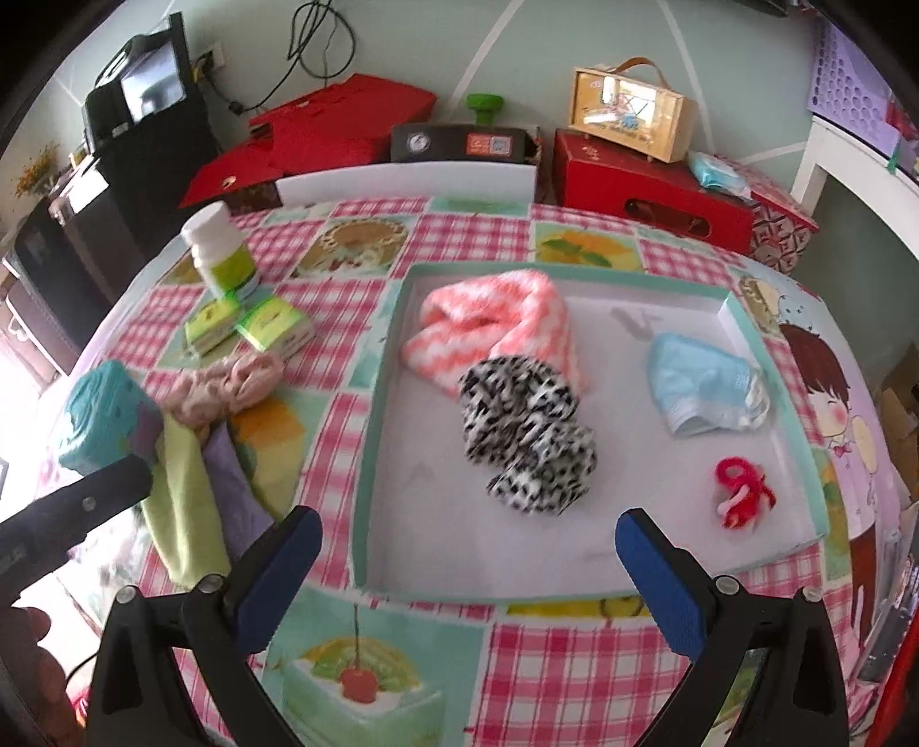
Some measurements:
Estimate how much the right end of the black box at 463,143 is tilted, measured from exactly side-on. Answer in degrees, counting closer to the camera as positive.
2

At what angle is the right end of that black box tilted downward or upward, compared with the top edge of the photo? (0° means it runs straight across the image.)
Downward by 1°.

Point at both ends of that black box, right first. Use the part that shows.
537,148 and 388,146

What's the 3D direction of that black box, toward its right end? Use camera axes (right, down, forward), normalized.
[1.00, 0.04, -0.03]

